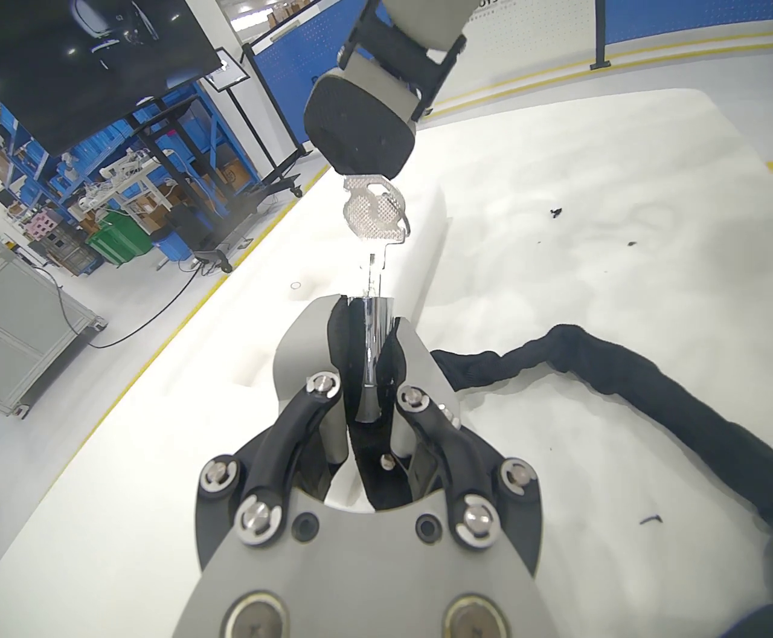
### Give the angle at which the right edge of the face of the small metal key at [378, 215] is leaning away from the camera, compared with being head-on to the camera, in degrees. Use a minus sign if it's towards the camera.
-6

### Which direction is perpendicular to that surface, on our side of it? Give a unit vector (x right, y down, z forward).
x=-0.07, y=0.25, z=-0.97

